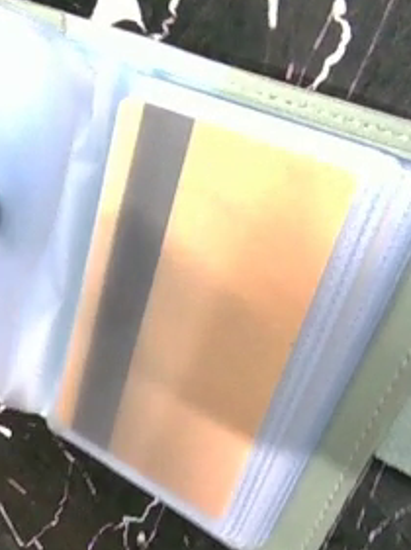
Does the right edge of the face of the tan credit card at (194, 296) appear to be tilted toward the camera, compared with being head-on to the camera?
yes
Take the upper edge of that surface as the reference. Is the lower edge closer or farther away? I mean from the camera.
farther away
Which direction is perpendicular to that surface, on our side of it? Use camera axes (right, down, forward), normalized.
[-0.49, 0.20, -0.85]
